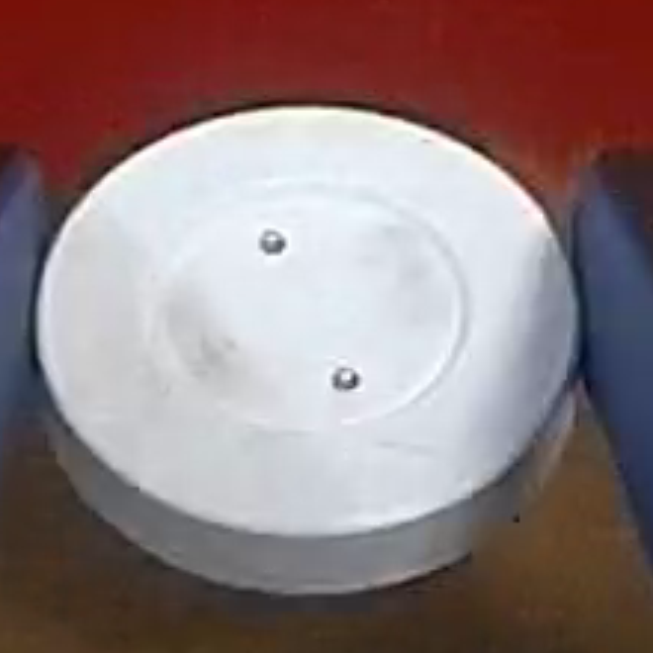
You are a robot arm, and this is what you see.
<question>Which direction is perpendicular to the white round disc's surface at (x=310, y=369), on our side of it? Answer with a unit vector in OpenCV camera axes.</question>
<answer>(0.01, -0.52, -0.85)</answer>
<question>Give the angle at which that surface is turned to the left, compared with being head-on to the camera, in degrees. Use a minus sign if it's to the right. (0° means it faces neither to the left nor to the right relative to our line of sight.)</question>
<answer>0</answer>
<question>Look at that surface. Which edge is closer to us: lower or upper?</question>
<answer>the lower edge</answer>
